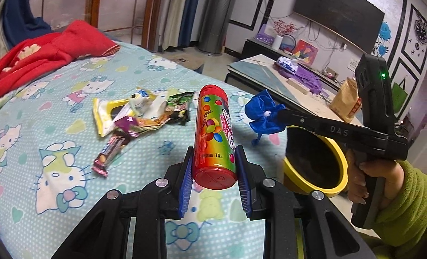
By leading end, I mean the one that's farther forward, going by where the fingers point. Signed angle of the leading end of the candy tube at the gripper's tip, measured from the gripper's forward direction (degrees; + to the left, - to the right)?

0

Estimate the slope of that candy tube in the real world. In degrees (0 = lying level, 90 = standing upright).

3°.

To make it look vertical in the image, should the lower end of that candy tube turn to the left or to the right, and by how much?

Turn it left by 1°.

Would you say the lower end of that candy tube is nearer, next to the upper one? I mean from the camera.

Yes.

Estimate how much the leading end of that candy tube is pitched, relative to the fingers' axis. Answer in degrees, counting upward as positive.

26

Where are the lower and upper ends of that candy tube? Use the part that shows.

[214, 189] and [212, 84]

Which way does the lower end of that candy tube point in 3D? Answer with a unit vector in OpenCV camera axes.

[0.01, 0.73, -0.69]

